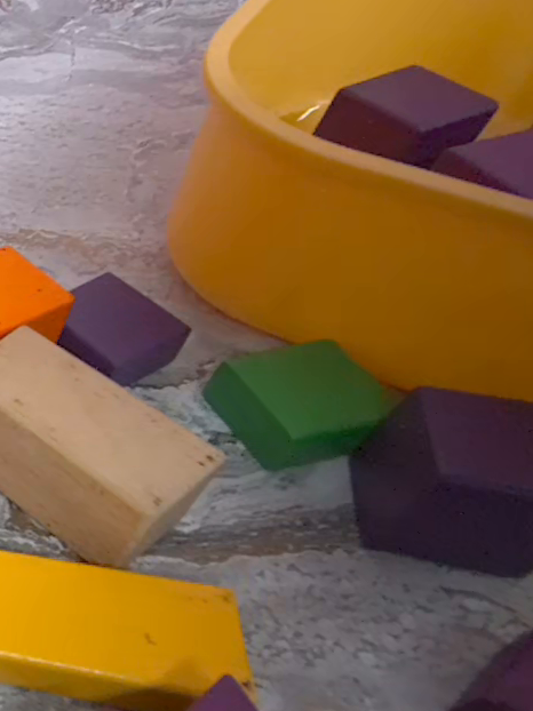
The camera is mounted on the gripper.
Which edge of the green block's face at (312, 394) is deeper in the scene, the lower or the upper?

upper

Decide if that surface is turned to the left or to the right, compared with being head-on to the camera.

right

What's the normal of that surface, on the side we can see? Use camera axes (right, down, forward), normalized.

x=0.37, y=-0.66, z=-0.66

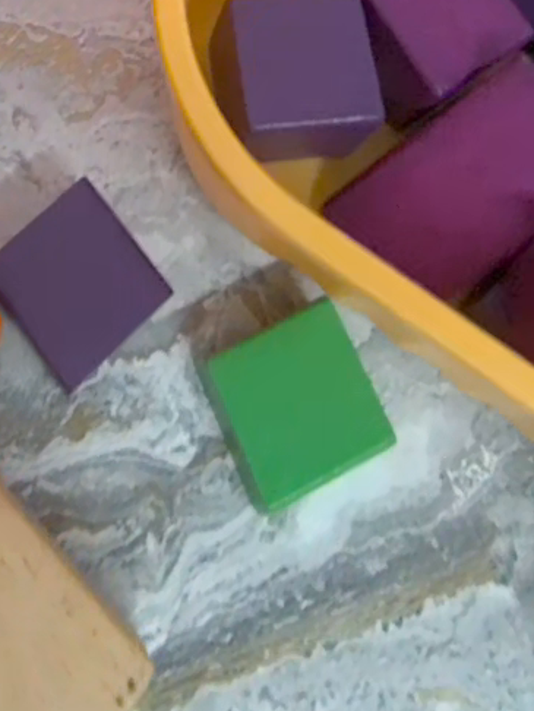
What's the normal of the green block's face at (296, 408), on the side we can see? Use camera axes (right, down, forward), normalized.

x=0.22, y=-0.04, z=-0.98

